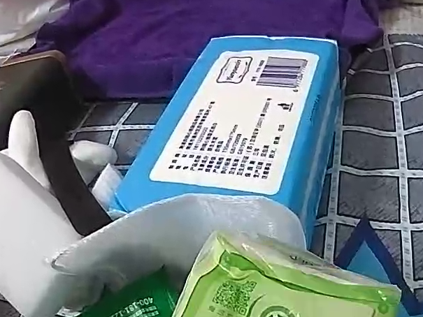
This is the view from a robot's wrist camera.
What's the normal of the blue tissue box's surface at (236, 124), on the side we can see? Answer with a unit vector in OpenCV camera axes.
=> (-0.21, -0.70, -0.69)
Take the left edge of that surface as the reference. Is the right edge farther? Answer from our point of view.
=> No
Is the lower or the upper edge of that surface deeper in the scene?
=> Upper
